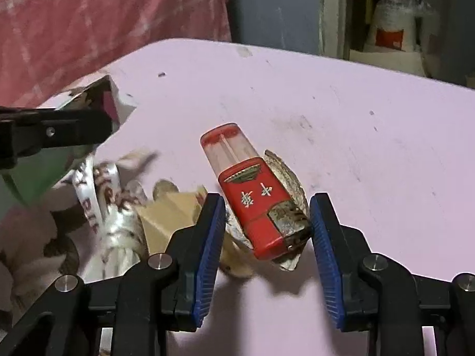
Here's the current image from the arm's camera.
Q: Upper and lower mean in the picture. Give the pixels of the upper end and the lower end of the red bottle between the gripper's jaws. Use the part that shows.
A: 215,127 and 290,251
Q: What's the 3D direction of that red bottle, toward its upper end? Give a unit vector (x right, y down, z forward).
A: (-0.36, -0.62, 0.70)
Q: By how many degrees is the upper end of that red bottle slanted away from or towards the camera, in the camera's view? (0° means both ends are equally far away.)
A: 44° away from the camera
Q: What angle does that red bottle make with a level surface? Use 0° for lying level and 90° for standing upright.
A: 0°
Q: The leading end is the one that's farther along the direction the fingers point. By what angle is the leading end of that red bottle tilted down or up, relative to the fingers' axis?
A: 17° up
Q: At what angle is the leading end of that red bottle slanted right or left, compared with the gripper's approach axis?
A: 25° left
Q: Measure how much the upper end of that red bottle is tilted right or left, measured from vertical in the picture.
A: 31° left
